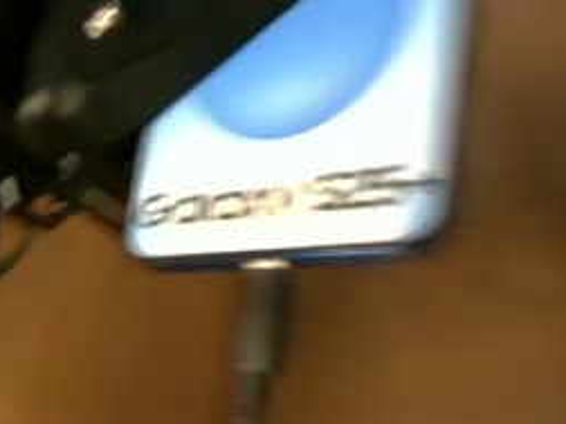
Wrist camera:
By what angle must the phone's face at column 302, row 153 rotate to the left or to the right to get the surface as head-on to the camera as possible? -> turn it to the right by 25°
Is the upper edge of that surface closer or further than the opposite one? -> further
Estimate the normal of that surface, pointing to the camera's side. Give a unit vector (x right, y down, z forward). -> x=-0.38, y=-0.42, z=-0.82
